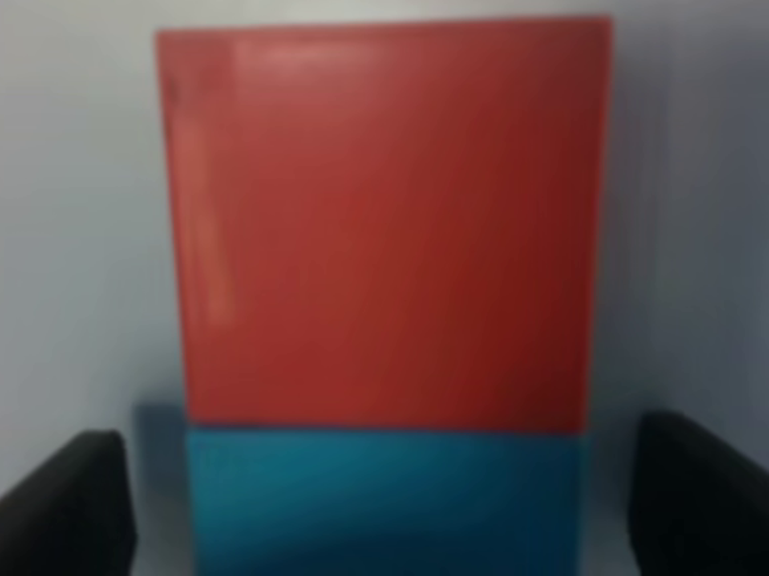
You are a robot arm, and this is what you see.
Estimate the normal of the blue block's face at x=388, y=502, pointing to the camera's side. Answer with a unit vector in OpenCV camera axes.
[-0.03, 0.31, -0.95]
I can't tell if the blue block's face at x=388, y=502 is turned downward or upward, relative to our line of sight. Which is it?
Down.
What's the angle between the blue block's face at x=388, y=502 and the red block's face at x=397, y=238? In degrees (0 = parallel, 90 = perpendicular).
1°.
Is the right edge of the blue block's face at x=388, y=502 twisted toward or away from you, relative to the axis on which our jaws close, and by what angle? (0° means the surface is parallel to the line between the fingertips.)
5° toward.
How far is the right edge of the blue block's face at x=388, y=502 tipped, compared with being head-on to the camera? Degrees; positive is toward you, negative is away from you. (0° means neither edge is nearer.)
2
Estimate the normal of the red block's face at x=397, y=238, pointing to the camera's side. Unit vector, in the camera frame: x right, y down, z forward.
[-0.03, 0.32, -0.95]
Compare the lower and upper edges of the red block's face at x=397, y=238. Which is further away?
Lower.
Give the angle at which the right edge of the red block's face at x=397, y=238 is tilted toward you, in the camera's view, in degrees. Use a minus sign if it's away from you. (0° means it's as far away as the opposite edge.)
1
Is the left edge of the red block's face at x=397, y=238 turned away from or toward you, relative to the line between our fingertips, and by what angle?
5° away.
